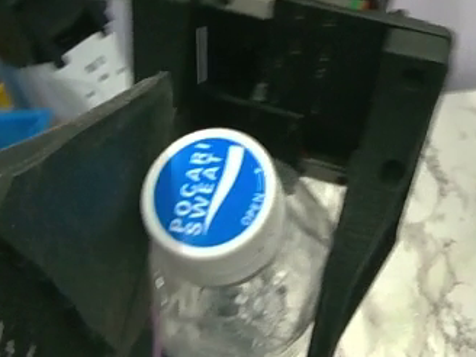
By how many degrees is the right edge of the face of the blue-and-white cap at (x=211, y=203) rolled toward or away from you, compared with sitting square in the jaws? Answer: Away by 2 degrees
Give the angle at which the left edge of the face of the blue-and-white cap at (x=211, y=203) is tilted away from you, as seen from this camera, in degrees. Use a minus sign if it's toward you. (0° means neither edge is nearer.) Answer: 12
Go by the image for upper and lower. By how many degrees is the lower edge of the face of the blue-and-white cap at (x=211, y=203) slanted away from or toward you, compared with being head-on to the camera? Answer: Toward by 13 degrees
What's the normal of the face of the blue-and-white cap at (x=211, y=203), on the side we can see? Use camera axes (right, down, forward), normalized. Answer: x=-0.17, y=-0.26, z=-0.95
